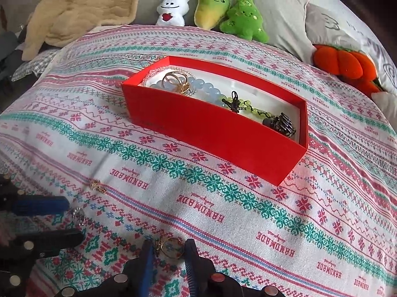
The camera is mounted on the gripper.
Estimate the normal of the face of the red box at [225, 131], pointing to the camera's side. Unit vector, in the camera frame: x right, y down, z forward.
x=-0.44, y=0.64, z=-0.63
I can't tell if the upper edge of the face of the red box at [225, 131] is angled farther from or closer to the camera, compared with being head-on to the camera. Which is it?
closer
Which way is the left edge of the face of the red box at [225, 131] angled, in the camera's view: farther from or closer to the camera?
farther
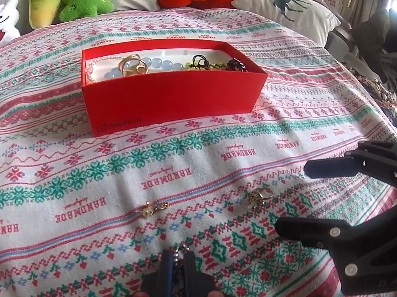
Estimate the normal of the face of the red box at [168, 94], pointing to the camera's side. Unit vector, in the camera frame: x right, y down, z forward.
x=0.39, y=0.73, z=-0.56
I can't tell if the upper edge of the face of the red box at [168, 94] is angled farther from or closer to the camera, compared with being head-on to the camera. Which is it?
closer
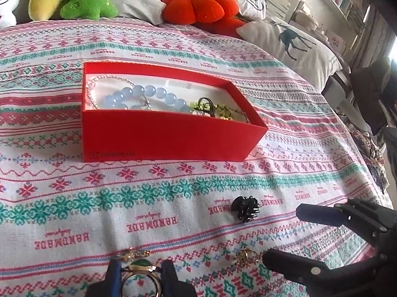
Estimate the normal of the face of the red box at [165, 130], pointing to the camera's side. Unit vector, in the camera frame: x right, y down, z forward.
x=0.32, y=0.74, z=-0.60
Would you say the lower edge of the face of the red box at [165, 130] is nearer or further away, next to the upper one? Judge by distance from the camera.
further away
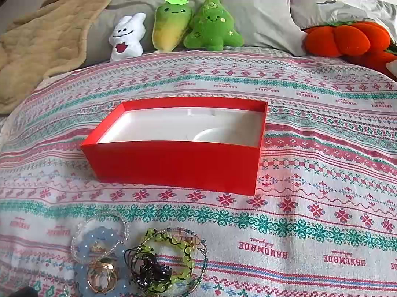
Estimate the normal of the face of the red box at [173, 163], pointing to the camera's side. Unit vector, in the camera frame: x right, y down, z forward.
x=-0.26, y=0.61, z=-0.75
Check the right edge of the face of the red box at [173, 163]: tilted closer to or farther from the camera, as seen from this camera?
closer
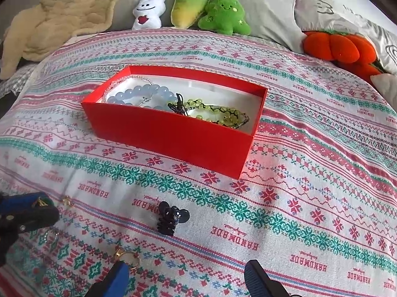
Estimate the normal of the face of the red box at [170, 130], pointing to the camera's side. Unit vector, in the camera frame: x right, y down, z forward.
x=-0.37, y=0.66, z=-0.65
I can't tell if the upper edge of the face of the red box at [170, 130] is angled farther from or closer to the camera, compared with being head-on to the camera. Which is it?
closer
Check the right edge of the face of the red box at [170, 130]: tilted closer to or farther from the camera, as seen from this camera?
closer
